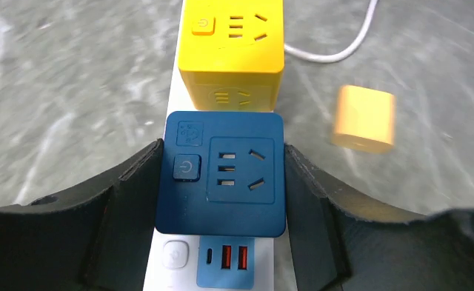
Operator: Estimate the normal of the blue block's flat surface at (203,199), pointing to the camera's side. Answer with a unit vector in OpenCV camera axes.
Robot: (-0.03, -0.27, -0.96)
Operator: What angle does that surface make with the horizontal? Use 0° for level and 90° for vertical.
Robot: 2 deg
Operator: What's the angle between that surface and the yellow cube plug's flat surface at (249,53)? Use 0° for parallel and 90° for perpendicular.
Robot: 1 deg
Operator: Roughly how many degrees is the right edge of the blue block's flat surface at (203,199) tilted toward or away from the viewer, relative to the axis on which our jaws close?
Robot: toward by 2 deg
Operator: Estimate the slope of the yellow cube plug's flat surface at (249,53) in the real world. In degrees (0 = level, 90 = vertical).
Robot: 3 deg
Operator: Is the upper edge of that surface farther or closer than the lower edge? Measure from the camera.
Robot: farther
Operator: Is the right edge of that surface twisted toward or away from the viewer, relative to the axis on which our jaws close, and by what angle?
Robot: toward by 1 deg
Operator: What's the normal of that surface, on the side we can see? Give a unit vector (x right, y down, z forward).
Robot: (-0.02, -0.25, -0.97)
